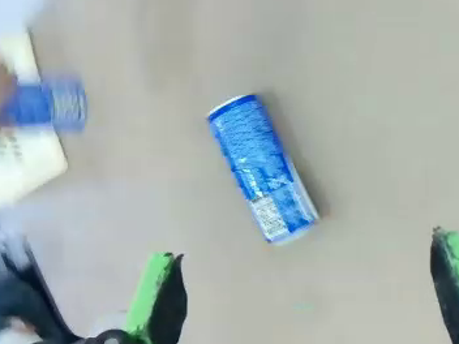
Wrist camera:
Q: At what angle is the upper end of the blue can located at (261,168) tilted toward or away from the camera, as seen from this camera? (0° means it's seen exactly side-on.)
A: away by 1°
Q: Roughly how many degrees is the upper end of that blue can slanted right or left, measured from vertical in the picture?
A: left by 27°
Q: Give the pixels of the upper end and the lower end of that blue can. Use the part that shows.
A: (228,101) and (295,236)
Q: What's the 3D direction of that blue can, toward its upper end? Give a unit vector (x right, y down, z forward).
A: (-0.44, -0.90, 0.04)
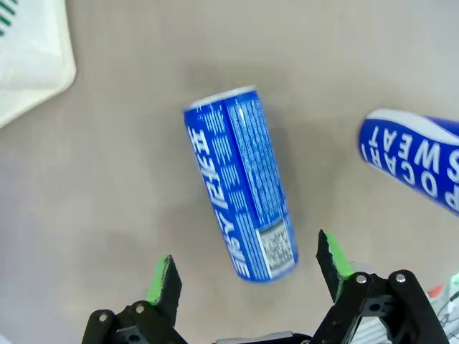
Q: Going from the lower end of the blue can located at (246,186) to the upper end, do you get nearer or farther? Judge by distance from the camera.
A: nearer
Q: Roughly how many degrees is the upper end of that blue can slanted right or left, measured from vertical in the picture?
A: left by 14°
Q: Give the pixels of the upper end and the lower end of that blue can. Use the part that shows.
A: (222,92) and (269,280)
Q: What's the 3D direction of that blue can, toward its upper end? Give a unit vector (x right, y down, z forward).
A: (-0.25, -0.94, -0.23)
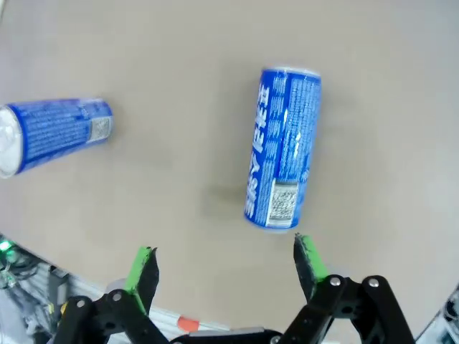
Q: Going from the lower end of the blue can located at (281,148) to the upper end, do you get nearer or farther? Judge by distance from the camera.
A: nearer
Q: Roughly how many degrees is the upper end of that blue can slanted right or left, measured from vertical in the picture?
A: right by 8°
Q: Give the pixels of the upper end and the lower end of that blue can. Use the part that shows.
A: (291,67) and (269,228)
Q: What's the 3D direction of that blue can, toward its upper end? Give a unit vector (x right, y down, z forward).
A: (0.09, -0.96, -0.26)
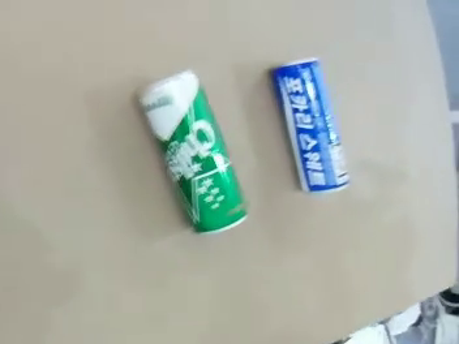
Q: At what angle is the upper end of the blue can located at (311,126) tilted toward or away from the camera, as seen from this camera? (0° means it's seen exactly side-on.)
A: toward by 4°
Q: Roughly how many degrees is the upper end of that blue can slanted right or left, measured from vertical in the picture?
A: left by 16°
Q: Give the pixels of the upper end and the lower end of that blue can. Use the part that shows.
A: (290,62) and (328,191)
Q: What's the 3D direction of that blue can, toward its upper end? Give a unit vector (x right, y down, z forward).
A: (-0.27, -0.95, -0.12)
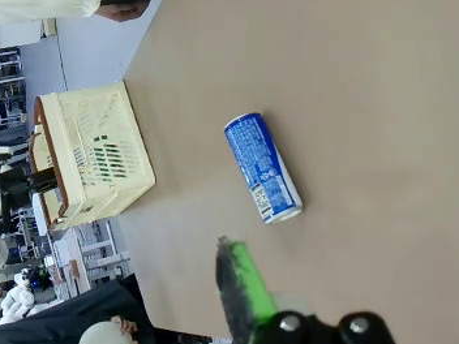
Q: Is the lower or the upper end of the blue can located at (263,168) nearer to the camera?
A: lower
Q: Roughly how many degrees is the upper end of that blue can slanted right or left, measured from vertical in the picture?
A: left by 25°
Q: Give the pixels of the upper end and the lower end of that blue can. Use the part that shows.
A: (239,117) and (286,219)
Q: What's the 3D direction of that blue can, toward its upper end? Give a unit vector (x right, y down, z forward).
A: (-0.39, -0.88, 0.26)
